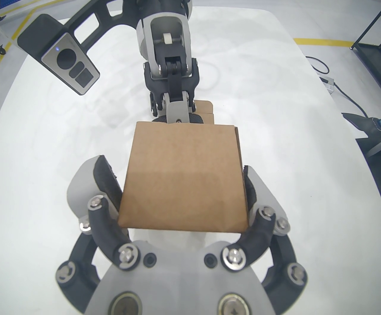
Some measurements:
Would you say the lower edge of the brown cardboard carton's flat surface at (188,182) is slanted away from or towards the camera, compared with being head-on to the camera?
Towards the camera
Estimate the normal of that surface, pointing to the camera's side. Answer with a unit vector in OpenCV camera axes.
(0.02, -0.42, -0.90)
